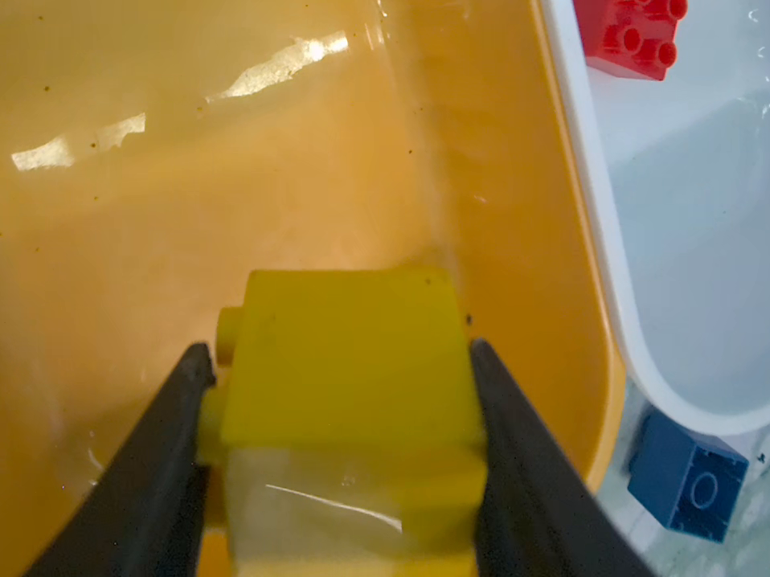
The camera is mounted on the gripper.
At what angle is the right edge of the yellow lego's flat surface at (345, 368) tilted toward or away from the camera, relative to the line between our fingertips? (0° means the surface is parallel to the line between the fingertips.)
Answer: 2 degrees away from the camera
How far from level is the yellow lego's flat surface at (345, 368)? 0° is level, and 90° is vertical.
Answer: 70 degrees
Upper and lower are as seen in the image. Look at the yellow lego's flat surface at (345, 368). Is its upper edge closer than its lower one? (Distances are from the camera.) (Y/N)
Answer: N
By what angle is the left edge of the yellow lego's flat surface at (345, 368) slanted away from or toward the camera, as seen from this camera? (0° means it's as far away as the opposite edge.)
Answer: 4 degrees toward the camera
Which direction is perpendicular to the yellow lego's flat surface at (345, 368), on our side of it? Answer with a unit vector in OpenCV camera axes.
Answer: x=0.09, y=-0.71, z=-0.70
